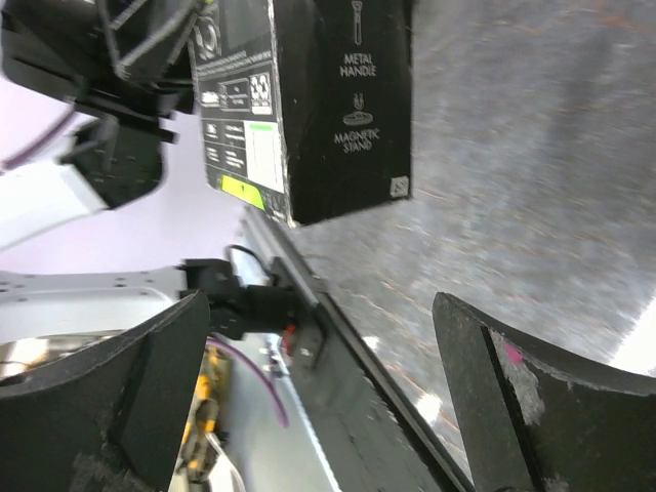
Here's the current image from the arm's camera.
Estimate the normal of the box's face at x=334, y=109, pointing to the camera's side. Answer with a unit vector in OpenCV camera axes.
x=0.43, y=0.28, z=-0.86

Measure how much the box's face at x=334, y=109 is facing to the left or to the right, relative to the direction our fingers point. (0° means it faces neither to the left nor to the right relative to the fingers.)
28° right

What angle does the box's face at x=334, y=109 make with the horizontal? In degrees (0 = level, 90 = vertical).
89°

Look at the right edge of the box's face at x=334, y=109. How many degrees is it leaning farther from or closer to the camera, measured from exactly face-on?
26° farther

